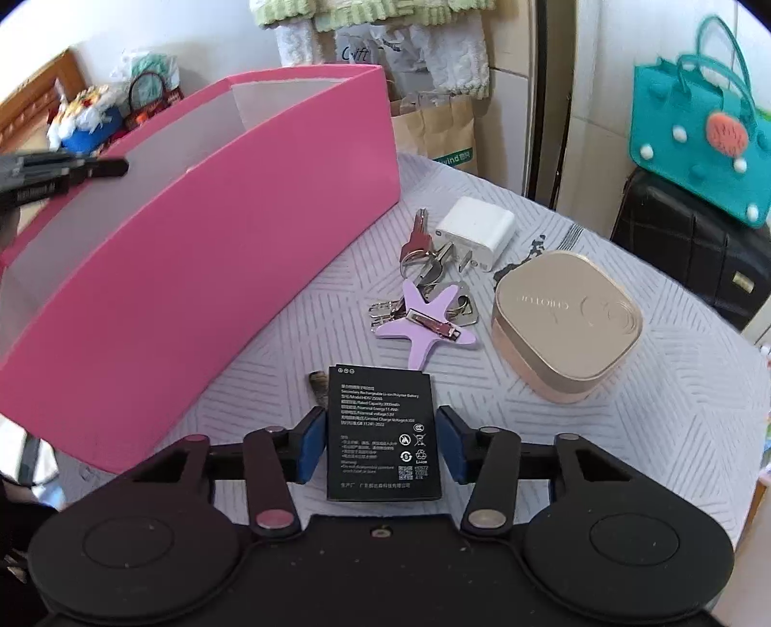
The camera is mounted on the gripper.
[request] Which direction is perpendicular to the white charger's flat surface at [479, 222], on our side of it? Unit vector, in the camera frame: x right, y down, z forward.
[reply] (-0.13, -0.57, -0.81)
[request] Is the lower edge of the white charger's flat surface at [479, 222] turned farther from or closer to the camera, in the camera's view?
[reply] closer to the camera
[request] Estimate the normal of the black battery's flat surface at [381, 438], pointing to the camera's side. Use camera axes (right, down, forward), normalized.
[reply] (0.21, -0.55, -0.81)
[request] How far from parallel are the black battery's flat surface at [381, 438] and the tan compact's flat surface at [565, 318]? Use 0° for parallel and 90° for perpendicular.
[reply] 20°
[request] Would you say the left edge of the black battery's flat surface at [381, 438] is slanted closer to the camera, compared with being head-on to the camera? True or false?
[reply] true
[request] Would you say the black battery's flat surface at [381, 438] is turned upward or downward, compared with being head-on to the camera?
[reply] upward
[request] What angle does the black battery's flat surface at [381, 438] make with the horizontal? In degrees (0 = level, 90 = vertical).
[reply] 20°
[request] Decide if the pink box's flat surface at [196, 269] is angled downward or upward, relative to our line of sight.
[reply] downward
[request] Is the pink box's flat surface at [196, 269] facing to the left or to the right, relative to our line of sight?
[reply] to the right
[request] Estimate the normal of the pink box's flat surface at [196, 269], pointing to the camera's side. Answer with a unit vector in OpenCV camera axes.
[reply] (0.79, 0.42, -0.45)
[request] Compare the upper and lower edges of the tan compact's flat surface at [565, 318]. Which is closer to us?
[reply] the lower edge
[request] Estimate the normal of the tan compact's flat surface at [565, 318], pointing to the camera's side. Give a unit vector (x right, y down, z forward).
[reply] (-0.13, -0.59, -0.80)
